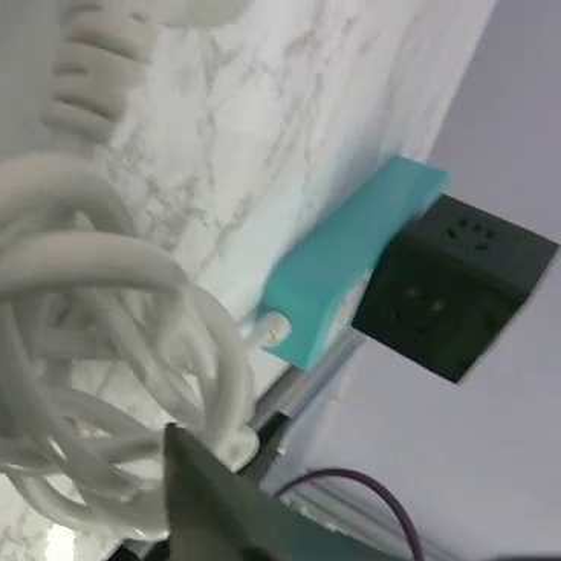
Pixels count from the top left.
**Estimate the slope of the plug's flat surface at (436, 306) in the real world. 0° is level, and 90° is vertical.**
87 degrees.

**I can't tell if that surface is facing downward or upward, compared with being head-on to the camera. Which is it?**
Downward.

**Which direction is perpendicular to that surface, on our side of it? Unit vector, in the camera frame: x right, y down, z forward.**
(-0.49, 0.39, -0.78)

